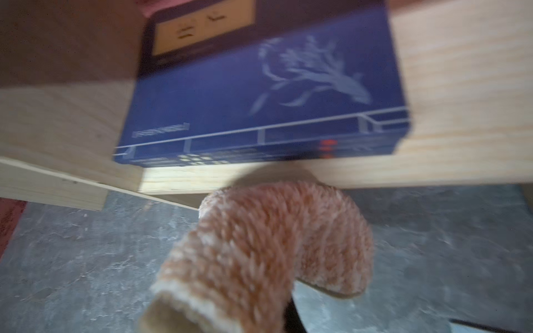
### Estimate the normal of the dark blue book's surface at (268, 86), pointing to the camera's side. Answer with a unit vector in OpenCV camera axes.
[-0.31, -0.30, -0.90]

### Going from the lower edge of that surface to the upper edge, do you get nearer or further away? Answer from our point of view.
further away

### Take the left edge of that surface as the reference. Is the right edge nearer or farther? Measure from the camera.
nearer

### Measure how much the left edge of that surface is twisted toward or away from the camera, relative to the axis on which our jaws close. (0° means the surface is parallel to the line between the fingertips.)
away by 19 degrees

